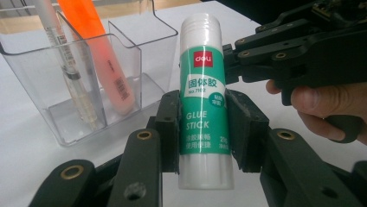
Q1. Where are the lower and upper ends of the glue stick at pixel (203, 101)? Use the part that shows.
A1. (209, 189) and (197, 14)

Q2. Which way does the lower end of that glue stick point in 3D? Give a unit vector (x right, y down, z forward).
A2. x=0.01, y=0.91, z=-0.42

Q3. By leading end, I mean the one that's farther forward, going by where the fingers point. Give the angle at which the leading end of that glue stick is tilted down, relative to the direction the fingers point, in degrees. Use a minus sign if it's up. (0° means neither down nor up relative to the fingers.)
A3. -48

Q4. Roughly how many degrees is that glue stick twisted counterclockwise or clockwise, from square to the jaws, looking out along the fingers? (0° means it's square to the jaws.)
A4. counterclockwise by 1 degree

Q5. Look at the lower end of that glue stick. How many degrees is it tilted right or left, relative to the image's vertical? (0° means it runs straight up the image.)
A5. right by 4 degrees

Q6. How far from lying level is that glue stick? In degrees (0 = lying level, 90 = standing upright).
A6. 18 degrees

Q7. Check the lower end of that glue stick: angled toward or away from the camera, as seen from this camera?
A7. toward the camera

